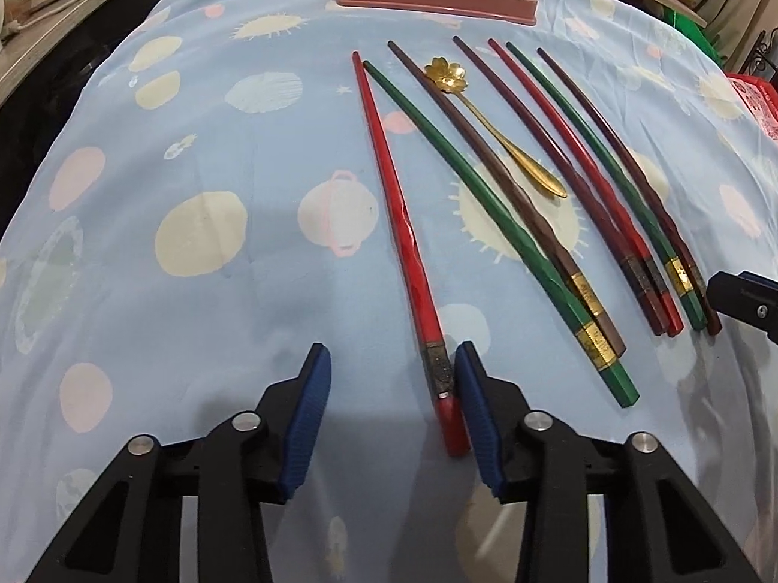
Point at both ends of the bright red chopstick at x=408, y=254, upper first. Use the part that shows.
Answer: x=355, y=52 and x=457, y=456
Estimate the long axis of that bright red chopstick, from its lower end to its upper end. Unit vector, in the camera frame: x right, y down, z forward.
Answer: (-0.19, -0.89, 0.42)
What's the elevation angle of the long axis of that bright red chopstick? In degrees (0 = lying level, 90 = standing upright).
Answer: 1°.
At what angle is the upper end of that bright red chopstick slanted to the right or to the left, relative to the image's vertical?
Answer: Left by 14°.
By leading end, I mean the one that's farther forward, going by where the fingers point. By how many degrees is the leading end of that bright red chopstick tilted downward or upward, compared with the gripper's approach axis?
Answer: Up by 44°.
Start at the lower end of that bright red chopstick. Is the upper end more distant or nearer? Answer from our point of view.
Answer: More distant.
